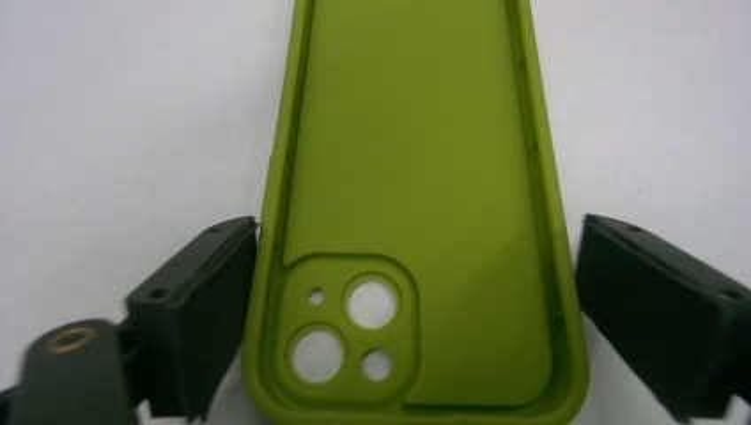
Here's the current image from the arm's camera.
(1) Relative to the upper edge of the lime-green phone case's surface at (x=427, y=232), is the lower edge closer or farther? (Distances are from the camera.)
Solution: closer
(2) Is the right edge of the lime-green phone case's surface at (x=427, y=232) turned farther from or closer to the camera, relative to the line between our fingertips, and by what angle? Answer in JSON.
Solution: {"direction": "closer", "degrees": 1}
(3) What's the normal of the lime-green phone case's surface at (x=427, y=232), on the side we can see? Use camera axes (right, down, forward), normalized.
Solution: [-0.02, -0.36, -0.93]
